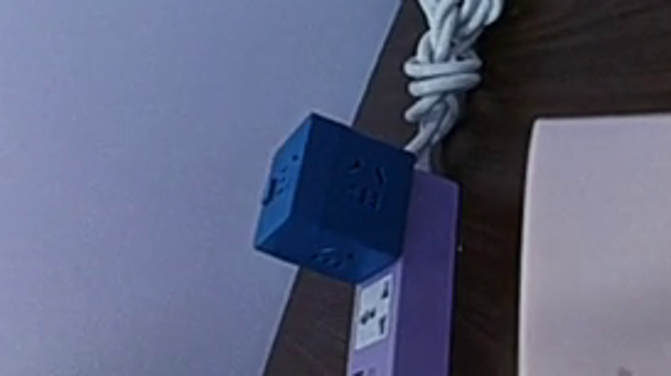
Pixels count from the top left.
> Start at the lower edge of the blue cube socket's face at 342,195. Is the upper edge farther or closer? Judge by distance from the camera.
farther
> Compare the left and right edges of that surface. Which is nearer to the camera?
left
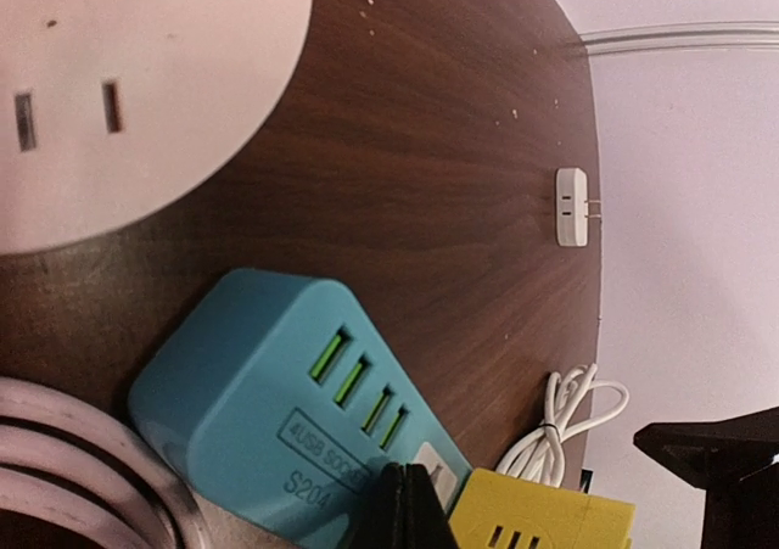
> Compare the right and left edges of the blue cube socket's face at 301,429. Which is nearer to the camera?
left
